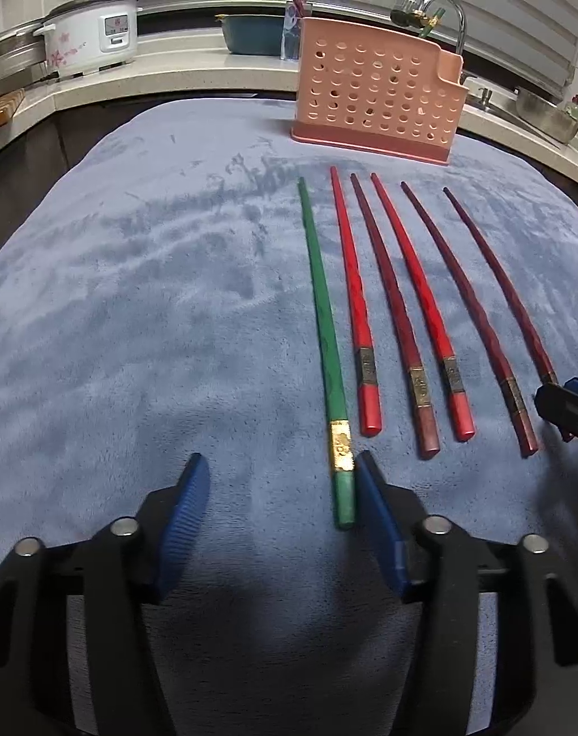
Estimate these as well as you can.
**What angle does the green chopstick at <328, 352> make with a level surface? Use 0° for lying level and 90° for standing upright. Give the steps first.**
Ends: upper <300, 177>; lower <347, 529>
Axis, lower to upper (right, down, forward): (-0.04, -0.83, 0.56)
Up: (0.10, -0.55, -0.83)
Result: 1°

